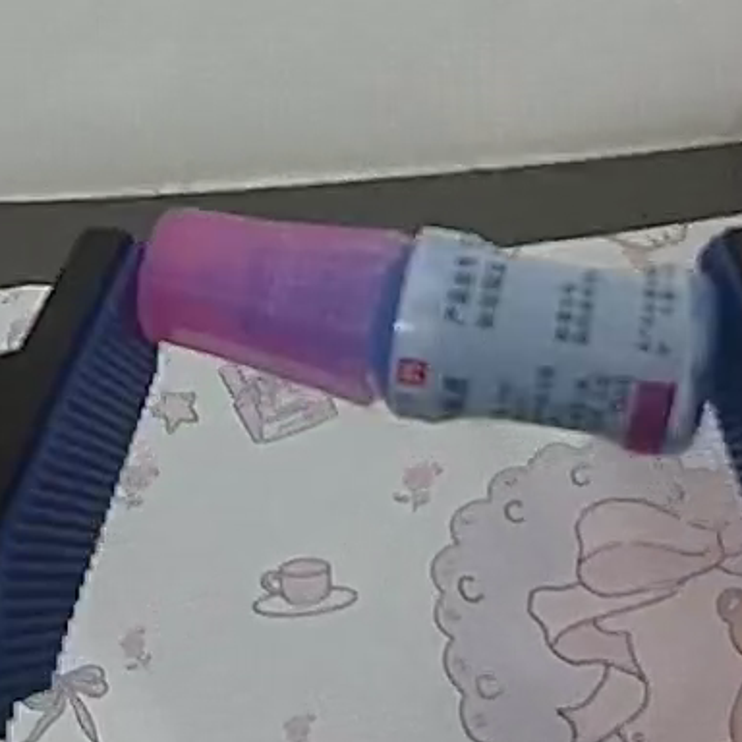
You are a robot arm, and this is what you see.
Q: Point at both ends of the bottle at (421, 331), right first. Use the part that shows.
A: (706, 377) and (140, 270)
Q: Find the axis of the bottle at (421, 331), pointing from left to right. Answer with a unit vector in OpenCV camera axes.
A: x=0.95, y=0.20, z=-0.23
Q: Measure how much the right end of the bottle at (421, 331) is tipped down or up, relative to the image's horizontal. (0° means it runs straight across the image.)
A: Down by 11°
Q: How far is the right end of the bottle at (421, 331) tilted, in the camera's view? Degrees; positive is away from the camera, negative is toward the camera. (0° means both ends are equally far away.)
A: -12
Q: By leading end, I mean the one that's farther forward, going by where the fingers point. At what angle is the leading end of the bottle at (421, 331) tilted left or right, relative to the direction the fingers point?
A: Left by 74°
